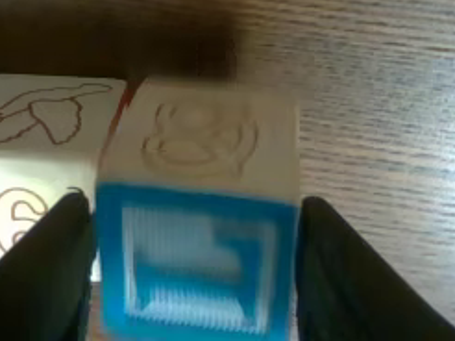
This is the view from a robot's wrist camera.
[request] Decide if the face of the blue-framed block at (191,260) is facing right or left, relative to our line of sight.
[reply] Left
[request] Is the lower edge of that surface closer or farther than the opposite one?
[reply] Farther
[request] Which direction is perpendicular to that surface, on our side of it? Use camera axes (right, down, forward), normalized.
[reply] x=-0.11, y=0.45, z=-0.89
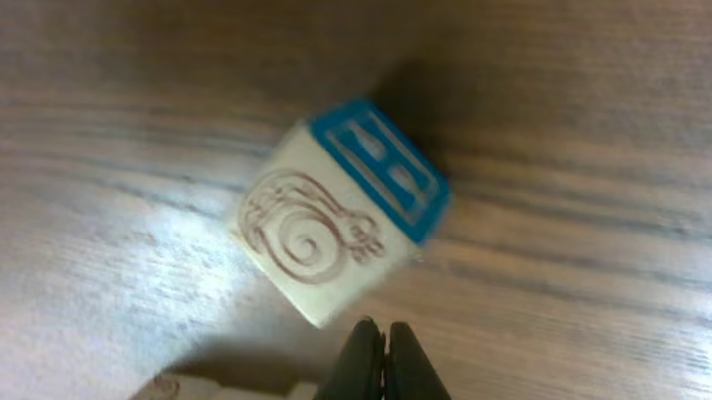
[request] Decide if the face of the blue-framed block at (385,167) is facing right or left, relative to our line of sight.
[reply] Right
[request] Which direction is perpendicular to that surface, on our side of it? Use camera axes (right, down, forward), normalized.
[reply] x=0.63, y=-0.57, z=-0.52
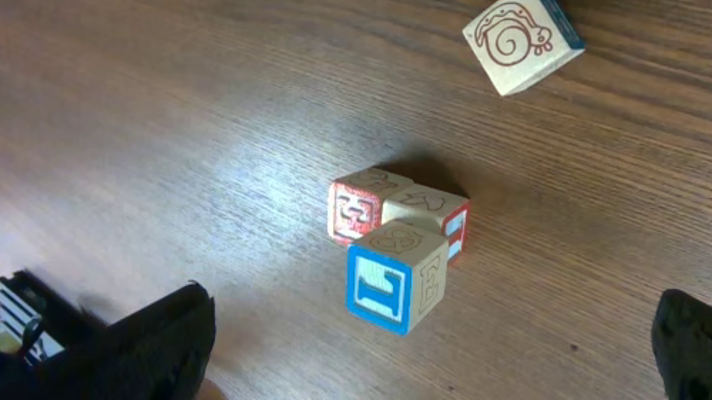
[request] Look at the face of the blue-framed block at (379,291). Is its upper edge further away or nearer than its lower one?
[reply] Nearer
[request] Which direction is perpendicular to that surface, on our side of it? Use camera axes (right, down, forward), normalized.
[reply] x=-0.60, y=0.29, z=-0.75
